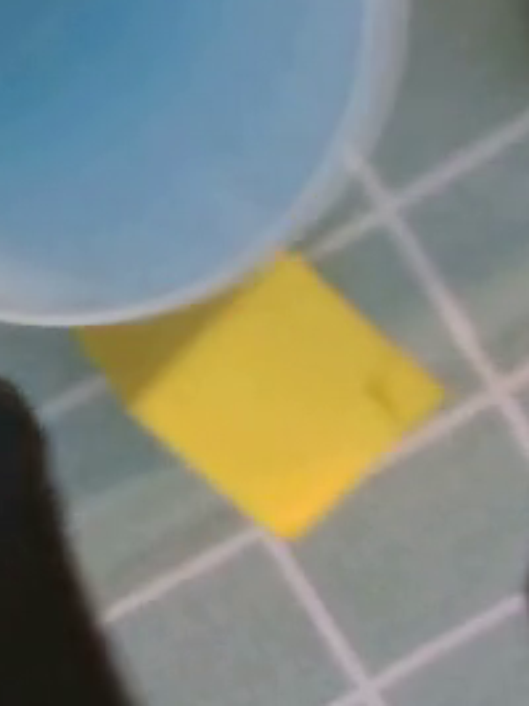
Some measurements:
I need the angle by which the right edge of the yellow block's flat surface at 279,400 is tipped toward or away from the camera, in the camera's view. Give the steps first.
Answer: Normal (right, down, forward): [0.36, 0.34, -0.87]
Result: away by 23°
